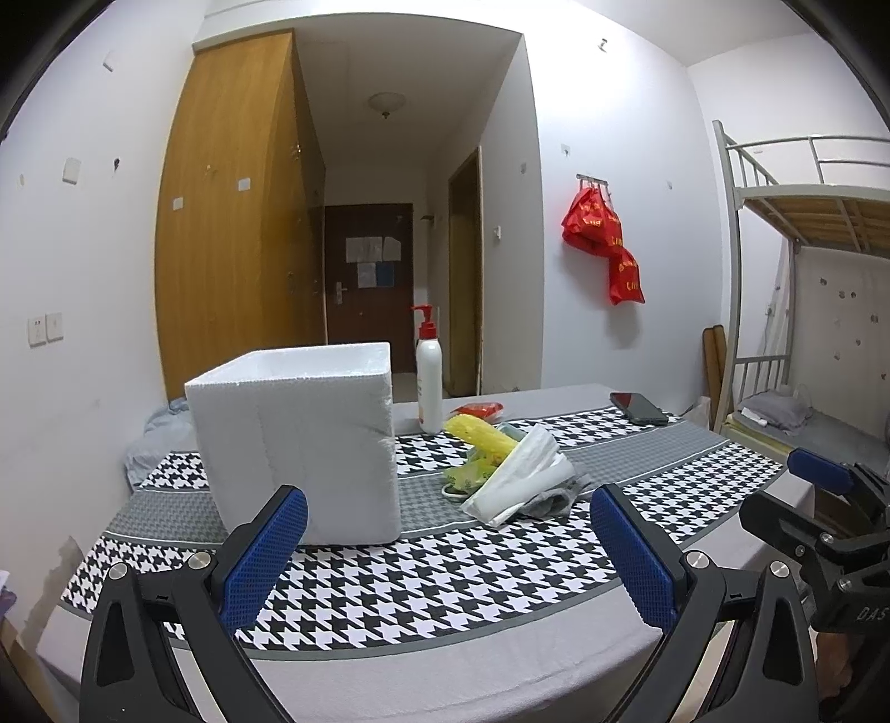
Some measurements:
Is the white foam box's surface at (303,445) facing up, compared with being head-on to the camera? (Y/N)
N
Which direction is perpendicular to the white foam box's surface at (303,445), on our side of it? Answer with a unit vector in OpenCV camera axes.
[0.13, 0.19, -0.97]
